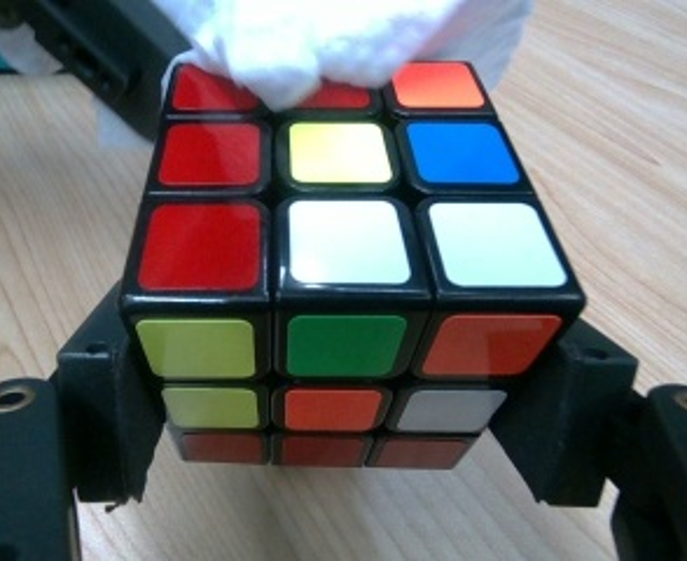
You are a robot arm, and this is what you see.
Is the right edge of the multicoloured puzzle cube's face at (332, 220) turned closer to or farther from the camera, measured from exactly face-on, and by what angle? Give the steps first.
Normal (right, down, forward): (0.11, -0.59, -0.80)
Result: Farther by 7°.
